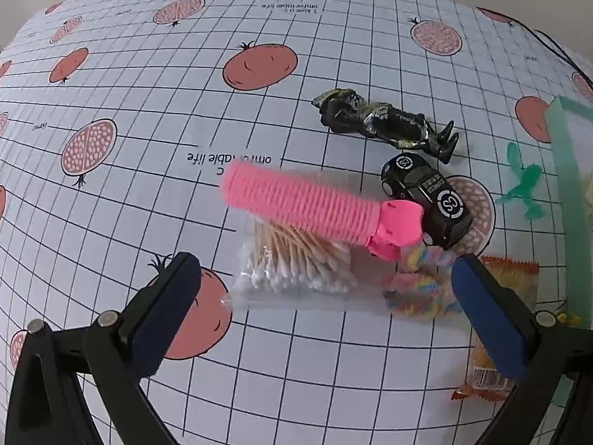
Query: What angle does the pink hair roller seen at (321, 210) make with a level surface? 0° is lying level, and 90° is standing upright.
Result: 7°
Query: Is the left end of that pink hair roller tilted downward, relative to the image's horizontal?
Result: No
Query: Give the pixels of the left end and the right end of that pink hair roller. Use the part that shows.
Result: (223, 177) and (420, 239)
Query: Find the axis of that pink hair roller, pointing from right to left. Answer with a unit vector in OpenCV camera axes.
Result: (-0.95, -0.31, 0.00)
